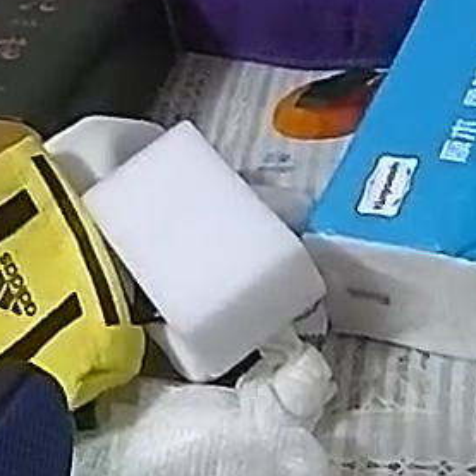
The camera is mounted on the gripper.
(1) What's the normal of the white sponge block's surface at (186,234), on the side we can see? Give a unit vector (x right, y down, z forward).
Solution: x=-0.38, y=-0.49, z=-0.78
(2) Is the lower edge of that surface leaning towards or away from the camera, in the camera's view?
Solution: Towards the camera
